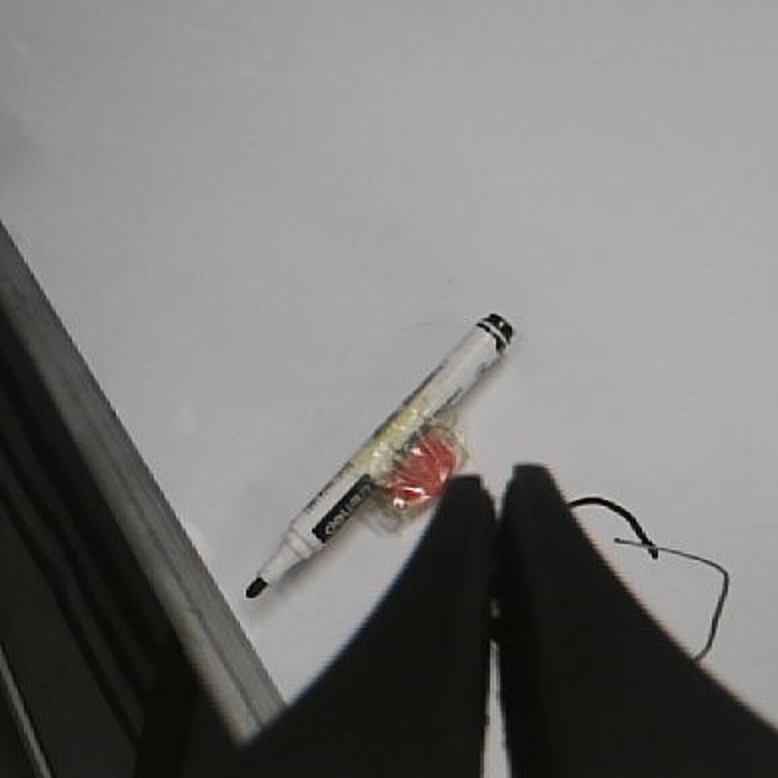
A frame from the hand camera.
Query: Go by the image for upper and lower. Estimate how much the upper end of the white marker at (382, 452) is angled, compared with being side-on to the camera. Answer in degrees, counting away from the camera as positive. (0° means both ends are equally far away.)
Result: 7
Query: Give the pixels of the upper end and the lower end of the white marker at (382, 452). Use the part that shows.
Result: (504, 320) and (249, 597)
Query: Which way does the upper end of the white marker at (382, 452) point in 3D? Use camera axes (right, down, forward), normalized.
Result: [0.68, -0.72, 0.17]
